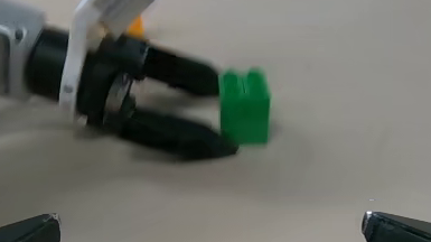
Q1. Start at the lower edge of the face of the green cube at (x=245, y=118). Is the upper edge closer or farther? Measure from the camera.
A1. closer

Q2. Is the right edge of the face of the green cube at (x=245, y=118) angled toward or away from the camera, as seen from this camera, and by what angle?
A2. away by 6°

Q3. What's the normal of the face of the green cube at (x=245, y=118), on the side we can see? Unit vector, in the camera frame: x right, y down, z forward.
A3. (0.03, 0.55, -0.84)

